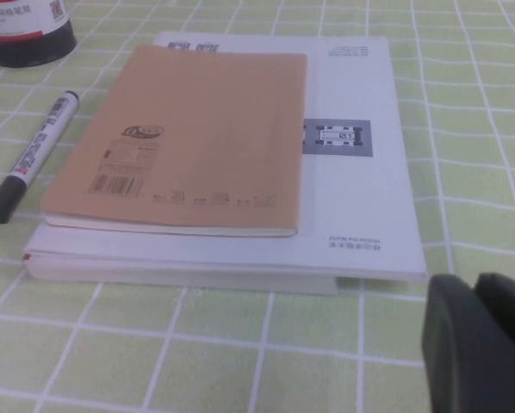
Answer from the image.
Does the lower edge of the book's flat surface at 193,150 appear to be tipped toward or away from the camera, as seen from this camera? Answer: Toward the camera.
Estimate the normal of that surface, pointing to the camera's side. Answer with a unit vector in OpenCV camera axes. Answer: [0.00, -0.74, -0.67]
